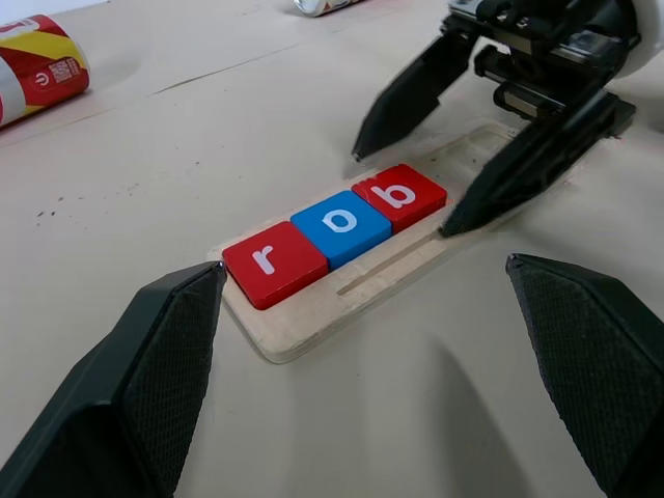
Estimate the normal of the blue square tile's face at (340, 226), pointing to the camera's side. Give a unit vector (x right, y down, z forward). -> x=-0.05, y=-0.70, z=-0.71
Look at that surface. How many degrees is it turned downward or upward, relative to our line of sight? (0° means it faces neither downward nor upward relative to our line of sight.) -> up by 48°
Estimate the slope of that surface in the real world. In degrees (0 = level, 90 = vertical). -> 2°
